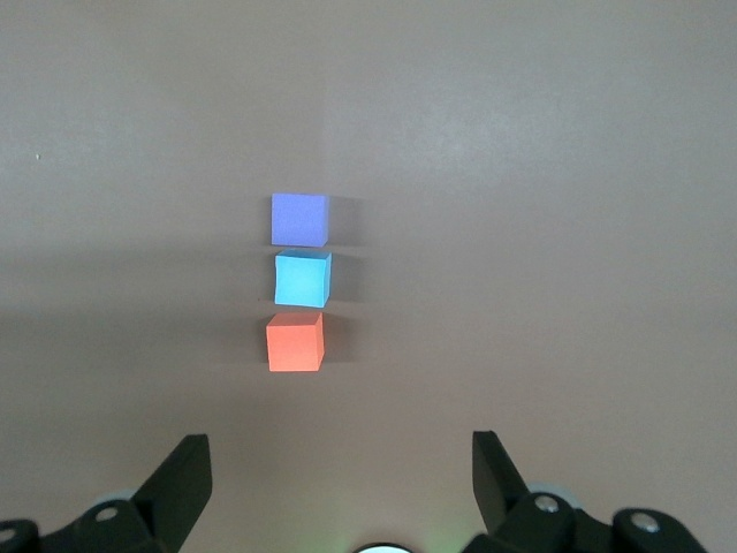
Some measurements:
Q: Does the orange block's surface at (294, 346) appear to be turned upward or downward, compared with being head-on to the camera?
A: down
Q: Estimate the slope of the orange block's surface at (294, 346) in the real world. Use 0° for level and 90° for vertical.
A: 1 deg
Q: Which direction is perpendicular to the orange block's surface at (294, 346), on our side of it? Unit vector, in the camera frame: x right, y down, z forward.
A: [-0.03, 0.19, -0.98]
